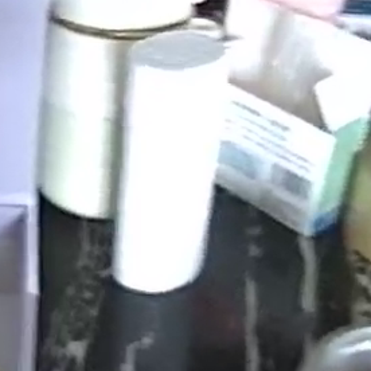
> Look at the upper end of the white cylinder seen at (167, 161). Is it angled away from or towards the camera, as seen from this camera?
Towards
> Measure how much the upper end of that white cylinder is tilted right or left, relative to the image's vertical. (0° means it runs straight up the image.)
5° right
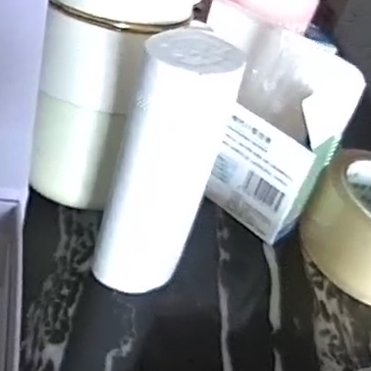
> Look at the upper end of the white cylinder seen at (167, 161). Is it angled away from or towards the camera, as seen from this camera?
Towards
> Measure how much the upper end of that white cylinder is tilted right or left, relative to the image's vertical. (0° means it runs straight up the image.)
17° right
